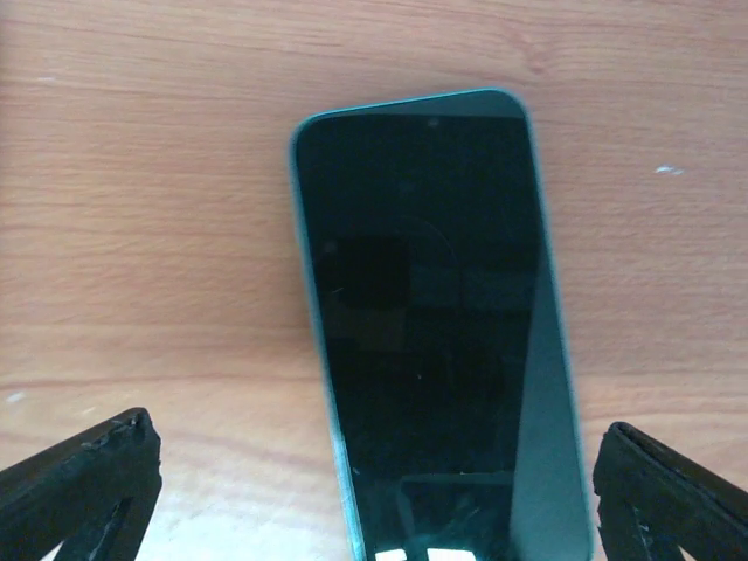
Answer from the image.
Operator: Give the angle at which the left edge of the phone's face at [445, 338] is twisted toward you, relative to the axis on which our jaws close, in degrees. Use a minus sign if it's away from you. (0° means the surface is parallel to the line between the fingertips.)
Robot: 4
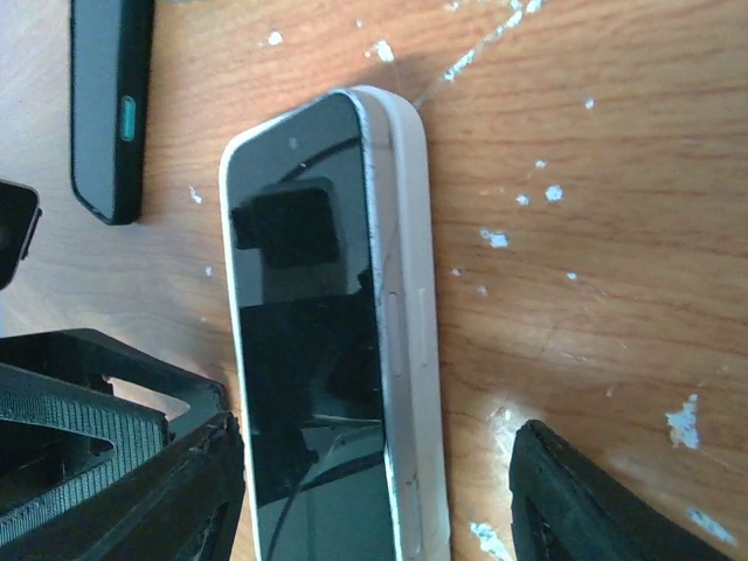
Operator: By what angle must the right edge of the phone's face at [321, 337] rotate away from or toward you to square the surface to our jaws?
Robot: turn it away from me by 43 degrees
